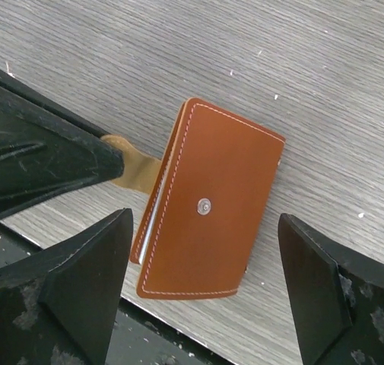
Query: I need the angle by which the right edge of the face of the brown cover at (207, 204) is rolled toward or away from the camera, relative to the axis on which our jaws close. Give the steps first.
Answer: Normal (right, down, forward): x=0.53, y=0.16, z=-0.83
Line between the fingertips: x=1.00, y=0.01, z=-0.05
Result: 35 degrees away.
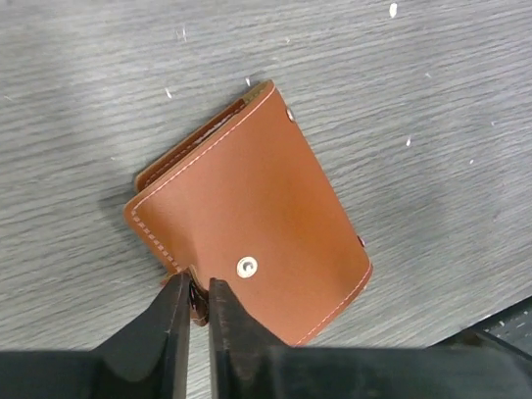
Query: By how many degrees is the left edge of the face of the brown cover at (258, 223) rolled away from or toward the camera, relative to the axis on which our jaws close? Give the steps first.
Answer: Normal (right, down, forward): x=0.49, y=0.12, z=-0.86
Line between the fingertips: x=0.99, y=0.01, z=0.15
Result: 21 degrees toward.
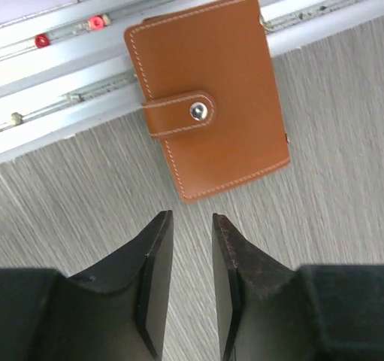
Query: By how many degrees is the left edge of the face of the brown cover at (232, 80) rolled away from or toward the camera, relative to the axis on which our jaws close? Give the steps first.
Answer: Normal (right, down, forward): x=0.25, y=0.23, z=-0.94
Line between the fingertips: x=1.00, y=0.00, z=-0.01
Result: 15 degrees toward.
